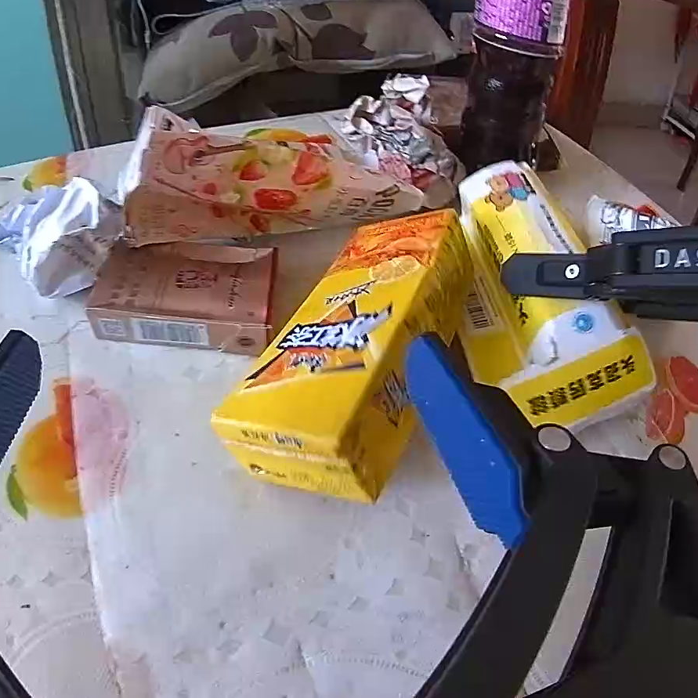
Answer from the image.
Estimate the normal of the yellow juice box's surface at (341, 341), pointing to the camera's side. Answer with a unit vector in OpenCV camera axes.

[-0.25, -0.72, -0.65]

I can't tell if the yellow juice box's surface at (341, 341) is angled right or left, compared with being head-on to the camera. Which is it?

Left

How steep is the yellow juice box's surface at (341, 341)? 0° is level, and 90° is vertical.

24°

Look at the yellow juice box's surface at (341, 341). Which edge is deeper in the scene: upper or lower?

Upper

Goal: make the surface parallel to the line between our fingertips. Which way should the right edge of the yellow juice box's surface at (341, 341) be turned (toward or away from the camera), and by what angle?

Turn it 23° away from the camera

